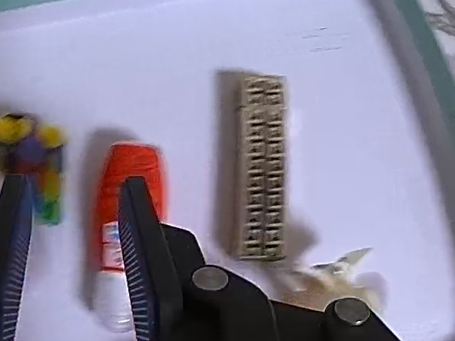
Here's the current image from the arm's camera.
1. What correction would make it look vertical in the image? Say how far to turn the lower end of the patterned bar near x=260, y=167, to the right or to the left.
turn it 2° right
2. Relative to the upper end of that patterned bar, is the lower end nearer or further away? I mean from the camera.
nearer
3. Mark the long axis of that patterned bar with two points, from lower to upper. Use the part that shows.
x=254, y=261 and x=260, y=72
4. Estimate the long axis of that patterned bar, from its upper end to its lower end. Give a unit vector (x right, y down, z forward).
[-0.04, 0.97, -0.22]
